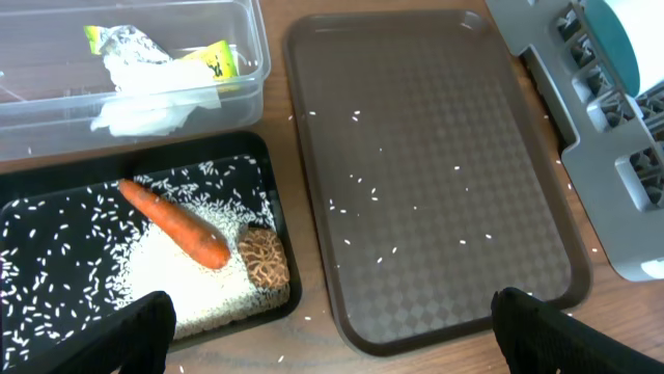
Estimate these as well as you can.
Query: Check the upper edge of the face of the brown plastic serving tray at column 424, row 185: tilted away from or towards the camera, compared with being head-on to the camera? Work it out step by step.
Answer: Normal (right, down, forward): (0.14, -0.31, -0.94)
Result: away from the camera
